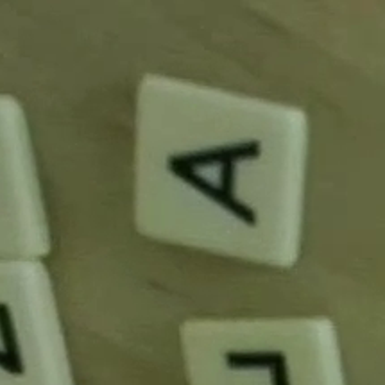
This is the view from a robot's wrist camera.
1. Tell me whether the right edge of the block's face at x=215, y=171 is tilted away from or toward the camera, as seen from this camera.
toward
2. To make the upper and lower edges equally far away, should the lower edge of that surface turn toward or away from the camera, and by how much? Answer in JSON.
{"turn": "toward", "degrees": 6}
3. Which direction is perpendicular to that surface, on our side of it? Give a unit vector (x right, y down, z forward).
[-0.36, 0.12, -0.92]
